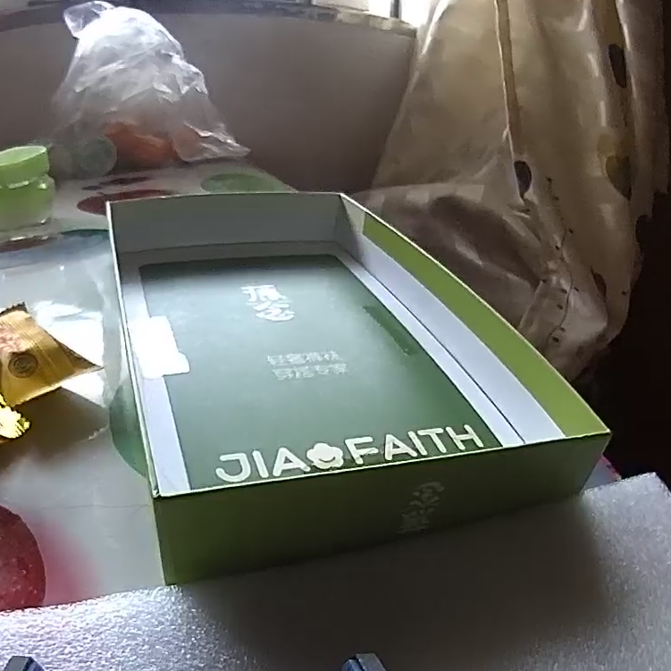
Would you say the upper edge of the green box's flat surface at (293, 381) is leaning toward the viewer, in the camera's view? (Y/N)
N
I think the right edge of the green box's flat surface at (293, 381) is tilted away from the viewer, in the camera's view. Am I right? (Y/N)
Y
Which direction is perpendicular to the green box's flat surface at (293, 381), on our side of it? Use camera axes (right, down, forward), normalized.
(0.12, -0.86, -0.49)
